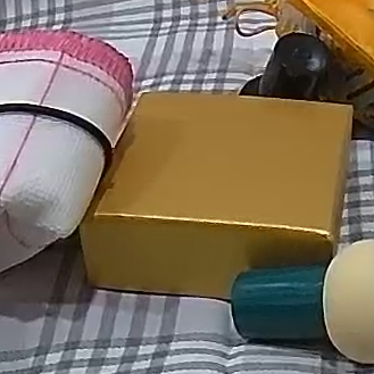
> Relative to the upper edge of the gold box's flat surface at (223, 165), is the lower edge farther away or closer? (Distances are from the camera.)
Closer
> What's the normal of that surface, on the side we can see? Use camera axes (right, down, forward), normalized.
[-0.06, -0.81, -0.59]
